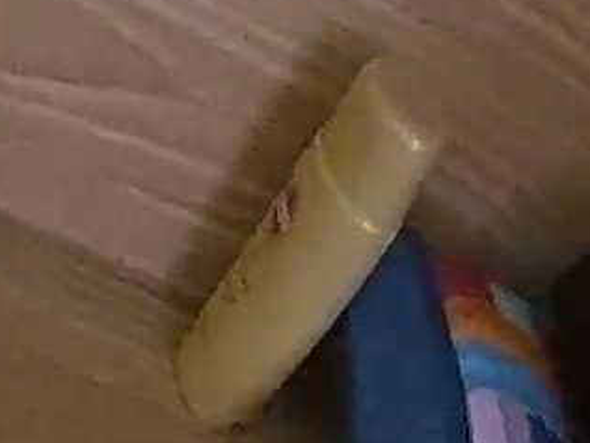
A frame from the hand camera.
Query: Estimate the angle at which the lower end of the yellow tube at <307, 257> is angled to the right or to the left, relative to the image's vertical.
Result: left by 35 degrees
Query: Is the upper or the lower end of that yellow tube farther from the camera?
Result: lower
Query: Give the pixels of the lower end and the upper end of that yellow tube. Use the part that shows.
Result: <189, 416> and <416, 91>
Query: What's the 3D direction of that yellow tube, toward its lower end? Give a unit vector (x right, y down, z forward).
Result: x=-0.52, y=0.73, z=0.45
